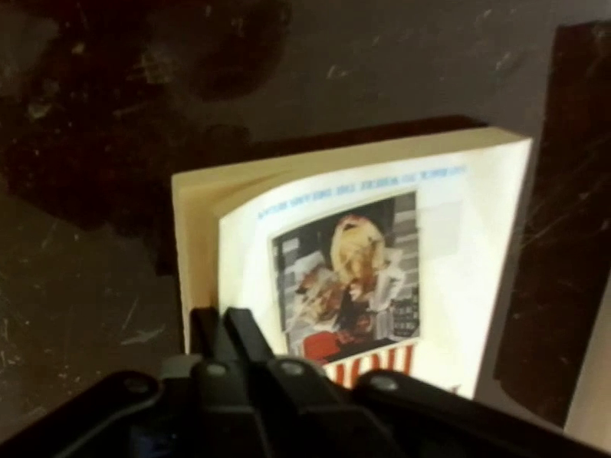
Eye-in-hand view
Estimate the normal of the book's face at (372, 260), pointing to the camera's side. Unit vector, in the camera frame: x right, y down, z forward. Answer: (0.45, 0.28, -0.85)
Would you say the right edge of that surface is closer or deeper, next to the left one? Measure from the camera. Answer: Deeper
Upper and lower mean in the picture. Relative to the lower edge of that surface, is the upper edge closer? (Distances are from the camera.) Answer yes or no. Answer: Yes
